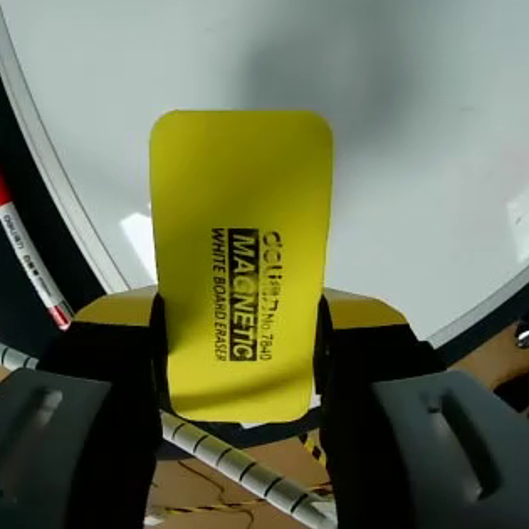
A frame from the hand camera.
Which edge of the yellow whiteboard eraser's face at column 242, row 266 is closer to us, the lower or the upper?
upper
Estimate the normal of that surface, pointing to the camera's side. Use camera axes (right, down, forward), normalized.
[0.04, 0.36, -0.93]
